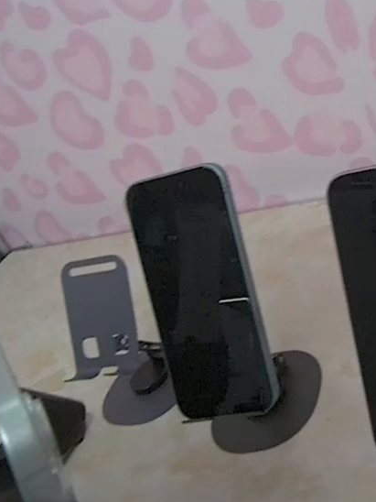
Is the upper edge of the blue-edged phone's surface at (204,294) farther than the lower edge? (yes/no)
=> no
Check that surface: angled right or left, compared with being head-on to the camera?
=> left
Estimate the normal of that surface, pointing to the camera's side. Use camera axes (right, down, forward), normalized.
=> (-0.51, 0.22, -0.83)
